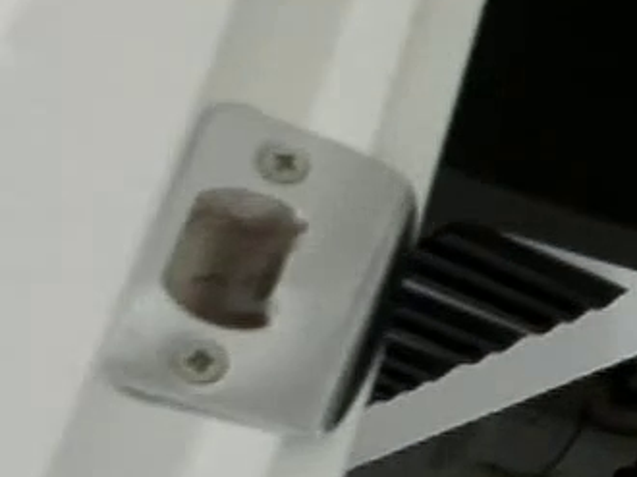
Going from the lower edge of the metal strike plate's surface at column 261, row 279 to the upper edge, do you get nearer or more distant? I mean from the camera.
more distant
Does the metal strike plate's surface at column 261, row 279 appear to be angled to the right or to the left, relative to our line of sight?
right
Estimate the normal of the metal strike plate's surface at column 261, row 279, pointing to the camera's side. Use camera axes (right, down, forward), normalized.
[0.43, -0.25, -0.87]
